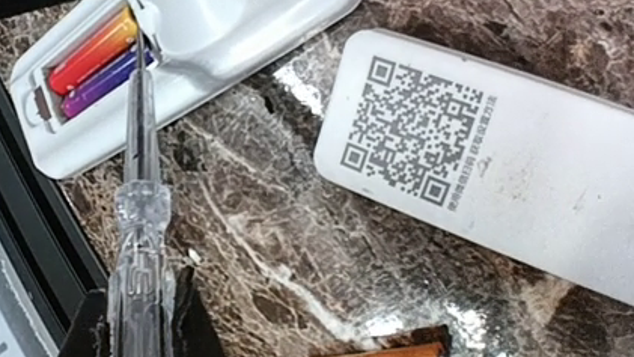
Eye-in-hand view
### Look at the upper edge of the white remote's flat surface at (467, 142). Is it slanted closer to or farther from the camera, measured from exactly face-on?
Closer to the camera.

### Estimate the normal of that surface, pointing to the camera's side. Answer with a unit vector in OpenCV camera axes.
(-0.38, 0.22, -0.90)

